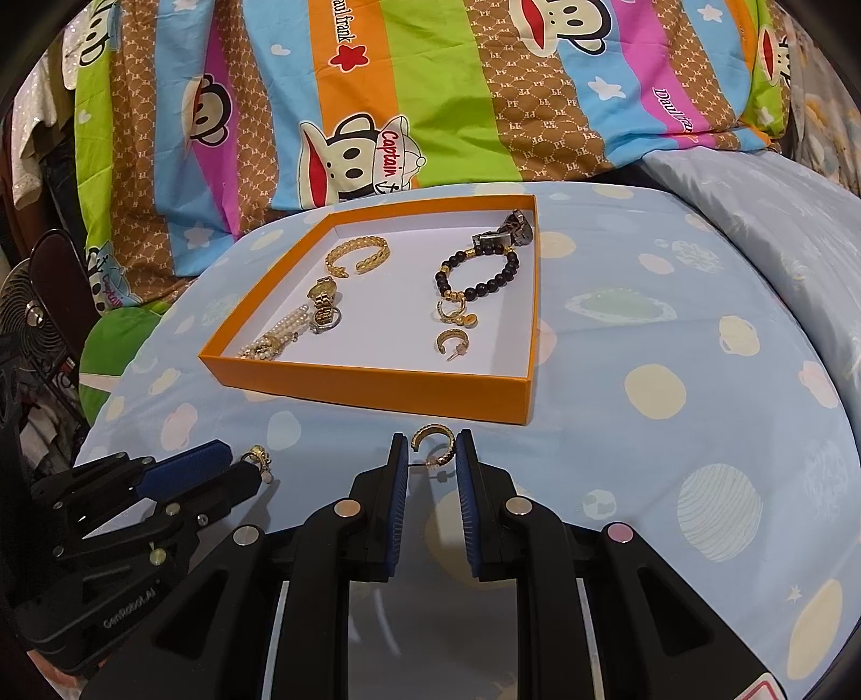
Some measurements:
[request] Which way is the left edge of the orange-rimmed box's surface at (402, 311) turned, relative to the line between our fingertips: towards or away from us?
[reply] Away.
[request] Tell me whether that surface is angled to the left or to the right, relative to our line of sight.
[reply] Left.
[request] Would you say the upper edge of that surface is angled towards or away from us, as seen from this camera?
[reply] Away.
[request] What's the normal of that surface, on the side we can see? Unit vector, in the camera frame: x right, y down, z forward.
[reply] x=-0.21, y=-0.68, z=-0.70
